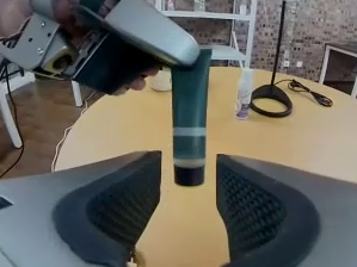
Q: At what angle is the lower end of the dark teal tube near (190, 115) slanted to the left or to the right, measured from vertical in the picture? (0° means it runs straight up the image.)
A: To the left by 1 degree
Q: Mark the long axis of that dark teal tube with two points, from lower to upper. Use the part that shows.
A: (188, 186) and (191, 47)
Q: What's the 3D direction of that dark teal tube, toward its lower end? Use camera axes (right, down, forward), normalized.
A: (-0.02, 0.99, 0.17)
